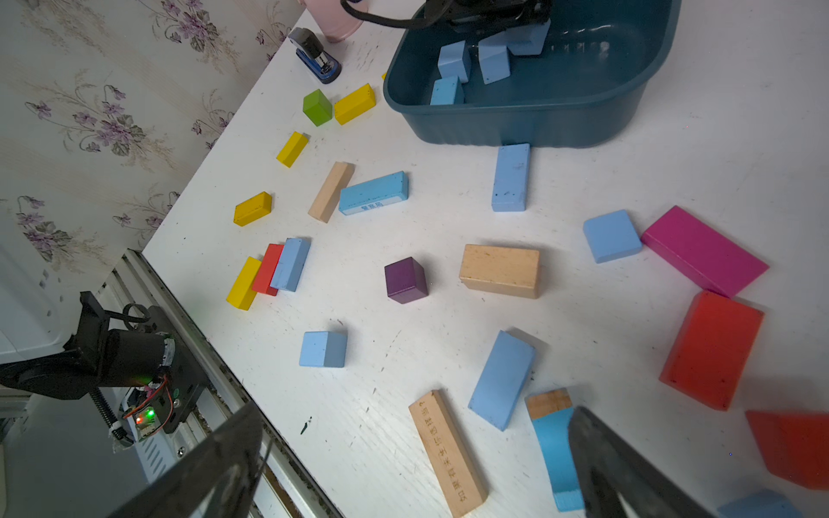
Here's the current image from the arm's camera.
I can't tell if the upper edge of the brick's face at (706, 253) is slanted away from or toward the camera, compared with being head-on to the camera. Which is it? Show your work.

Normal (right, down, forward): (-0.40, -0.36, -0.84)
Result: away

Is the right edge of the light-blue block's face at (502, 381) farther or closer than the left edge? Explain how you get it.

Normal (right, down, forward): (-0.41, -0.36, -0.84)
Result: closer

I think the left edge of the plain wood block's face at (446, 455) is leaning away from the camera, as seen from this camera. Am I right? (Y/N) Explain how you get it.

Normal (right, down, forward): (-0.39, -0.36, -0.85)
Result: Y

